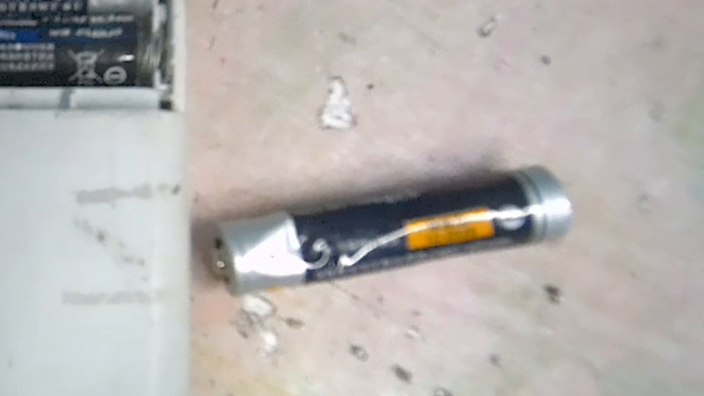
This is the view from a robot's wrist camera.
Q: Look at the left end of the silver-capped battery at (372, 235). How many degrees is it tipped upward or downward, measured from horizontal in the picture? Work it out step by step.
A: Ends: left (215, 268); right (568, 195)
Result: 12° down
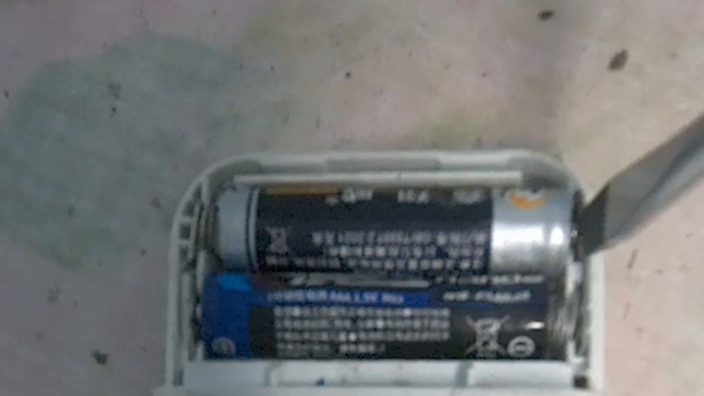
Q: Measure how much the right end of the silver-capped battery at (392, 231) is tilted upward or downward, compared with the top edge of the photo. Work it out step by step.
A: Ends: right (572, 235); left (214, 229)
Result: 1° down
